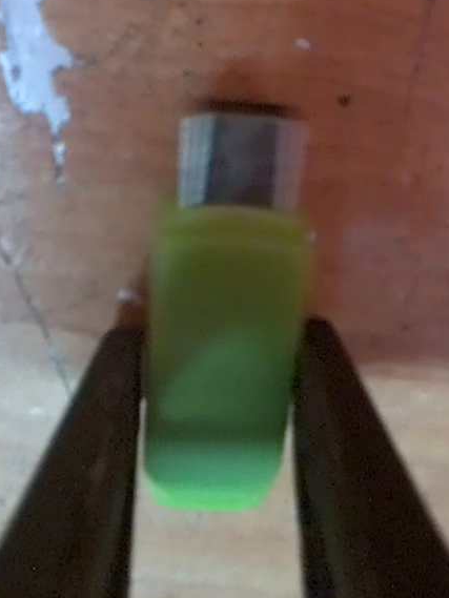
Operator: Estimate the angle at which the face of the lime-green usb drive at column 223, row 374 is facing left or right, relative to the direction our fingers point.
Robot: 2° right.
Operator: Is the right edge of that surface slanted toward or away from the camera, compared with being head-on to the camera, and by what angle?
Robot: 3° away.
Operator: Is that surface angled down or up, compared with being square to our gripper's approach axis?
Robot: Up.
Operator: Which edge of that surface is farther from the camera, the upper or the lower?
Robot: Lower.
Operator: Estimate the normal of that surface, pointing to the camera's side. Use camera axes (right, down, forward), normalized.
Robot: [0.04, 0.54, -0.84]
